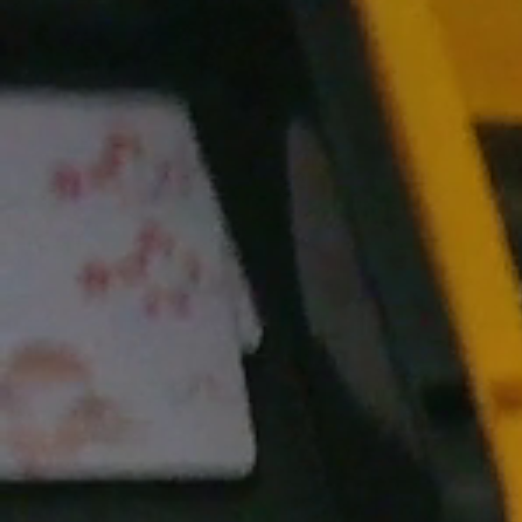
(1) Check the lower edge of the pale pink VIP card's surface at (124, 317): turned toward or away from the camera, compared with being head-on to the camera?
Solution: toward the camera
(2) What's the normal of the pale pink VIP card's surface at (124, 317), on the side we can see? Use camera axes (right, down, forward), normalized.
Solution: [0.05, -0.54, -0.84]
